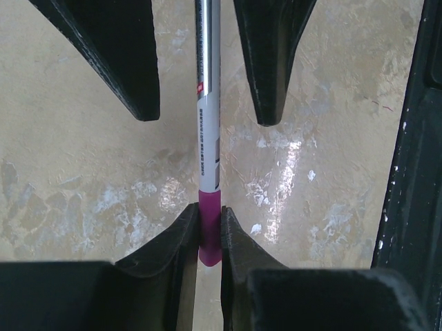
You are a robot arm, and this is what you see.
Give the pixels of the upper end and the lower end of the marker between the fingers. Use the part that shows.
x=206, y=0 and x=211, y=265
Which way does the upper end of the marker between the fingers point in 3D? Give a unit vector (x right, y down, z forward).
[-0.01, -0.96, -0.29]
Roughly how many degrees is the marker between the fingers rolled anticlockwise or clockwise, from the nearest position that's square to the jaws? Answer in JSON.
{"direction": "anticlockwise", "degrees": 1}
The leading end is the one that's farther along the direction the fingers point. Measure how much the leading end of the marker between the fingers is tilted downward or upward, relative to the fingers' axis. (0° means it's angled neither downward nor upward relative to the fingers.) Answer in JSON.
{"direction": "up", "degrees": 59}
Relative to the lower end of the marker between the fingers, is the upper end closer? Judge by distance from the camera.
Yep
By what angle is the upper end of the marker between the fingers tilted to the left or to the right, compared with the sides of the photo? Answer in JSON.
{"direction": "left", "degrees": 1}
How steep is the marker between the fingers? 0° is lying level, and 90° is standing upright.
25°
